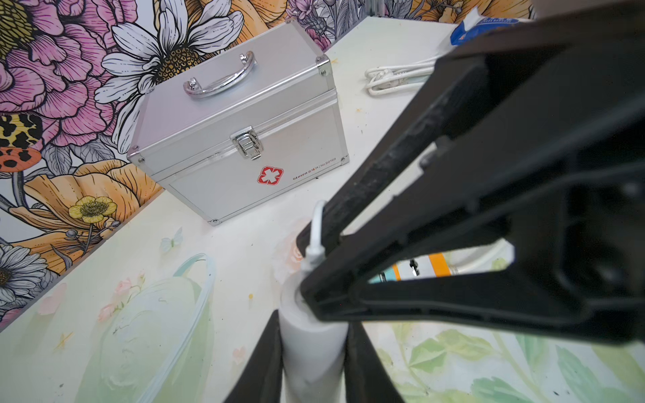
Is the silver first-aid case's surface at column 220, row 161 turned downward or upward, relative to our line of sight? Down
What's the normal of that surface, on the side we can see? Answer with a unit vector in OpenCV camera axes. [0.33, 0.74, -0.59]
